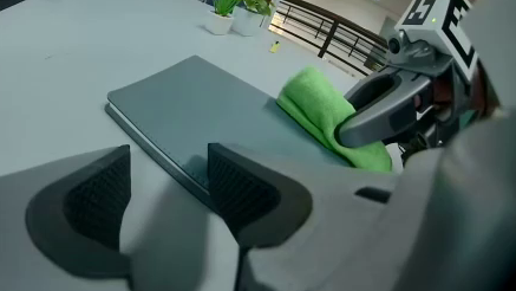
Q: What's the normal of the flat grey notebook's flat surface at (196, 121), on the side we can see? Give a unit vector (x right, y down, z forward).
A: x=0.49, y=-0.59, z=-0.64
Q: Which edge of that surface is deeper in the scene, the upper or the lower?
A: Upper.
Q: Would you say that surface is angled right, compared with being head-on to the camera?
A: Yes.
